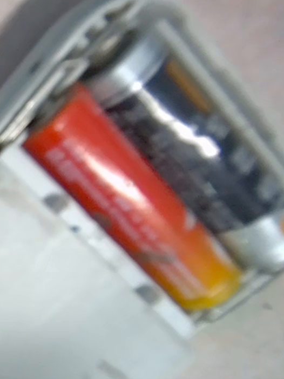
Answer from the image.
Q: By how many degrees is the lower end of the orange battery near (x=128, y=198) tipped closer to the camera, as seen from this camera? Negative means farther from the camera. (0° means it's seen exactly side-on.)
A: -32
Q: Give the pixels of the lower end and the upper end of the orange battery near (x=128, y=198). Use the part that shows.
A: (x=222, y=303) and (x=49, y=110)
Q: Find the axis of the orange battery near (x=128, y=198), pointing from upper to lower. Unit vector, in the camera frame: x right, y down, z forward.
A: (0.52, 0.69, 0.50)
